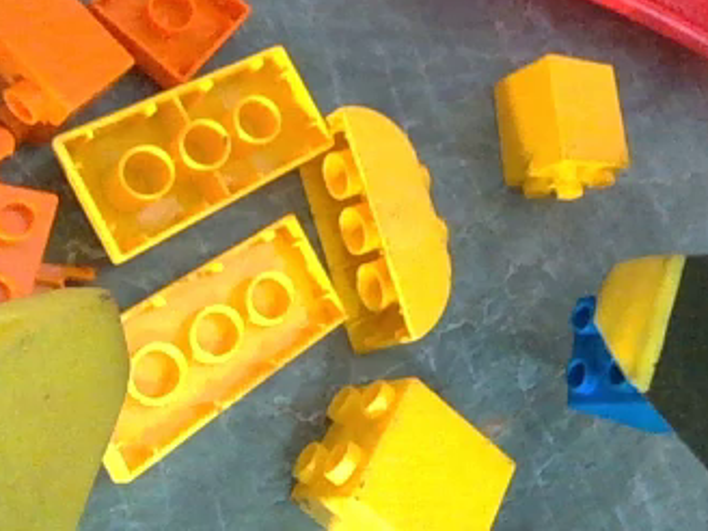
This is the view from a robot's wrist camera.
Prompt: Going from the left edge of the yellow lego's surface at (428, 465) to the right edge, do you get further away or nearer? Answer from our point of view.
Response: further away

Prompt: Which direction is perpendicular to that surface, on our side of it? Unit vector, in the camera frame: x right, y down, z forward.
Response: [0.50, -0.17, -0.85]

